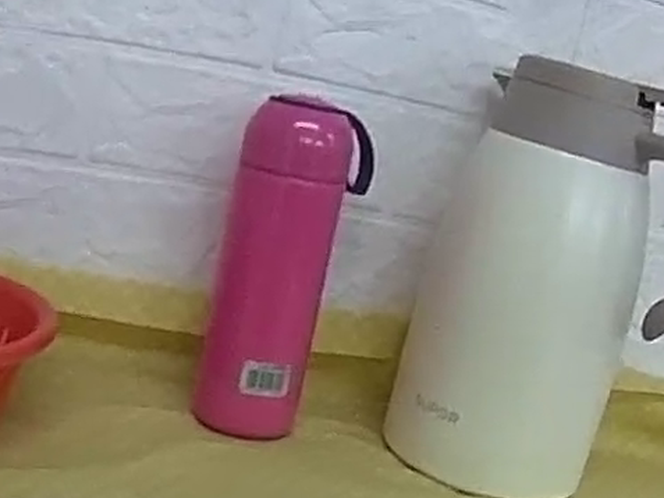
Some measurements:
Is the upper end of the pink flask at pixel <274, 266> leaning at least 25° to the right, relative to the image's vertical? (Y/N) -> N
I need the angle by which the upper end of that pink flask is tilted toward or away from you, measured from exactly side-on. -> 9° toward
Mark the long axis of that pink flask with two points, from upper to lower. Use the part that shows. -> <320, 100> and <229, 434>
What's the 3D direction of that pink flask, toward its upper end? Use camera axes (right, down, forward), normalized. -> x=0.27, y=-0.96, z=-0.12
